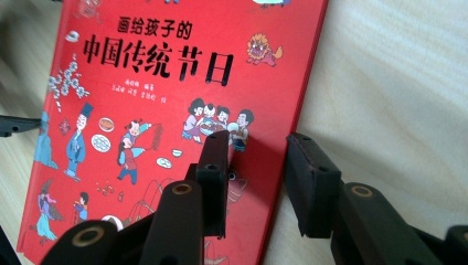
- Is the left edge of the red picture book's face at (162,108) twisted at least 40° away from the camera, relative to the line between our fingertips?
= No.
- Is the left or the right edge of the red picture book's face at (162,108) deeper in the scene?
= The left edge.
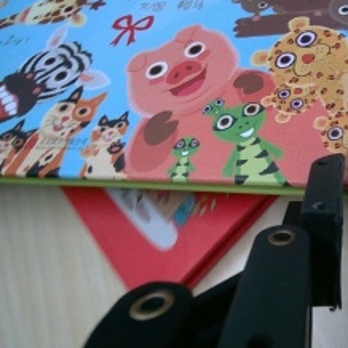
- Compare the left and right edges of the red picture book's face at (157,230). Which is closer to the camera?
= The right edge.
